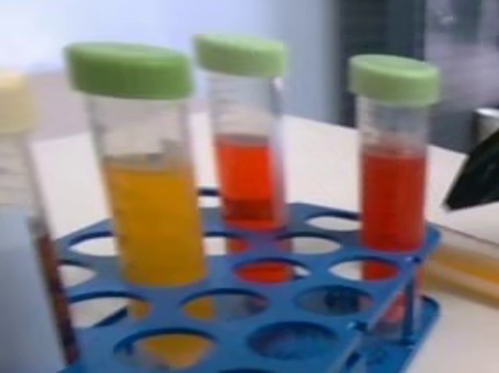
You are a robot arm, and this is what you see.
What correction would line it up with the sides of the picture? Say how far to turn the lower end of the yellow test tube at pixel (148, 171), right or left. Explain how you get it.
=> Ends: lower (166, 286); upper (127, 43)
Result: turn it left by 9°
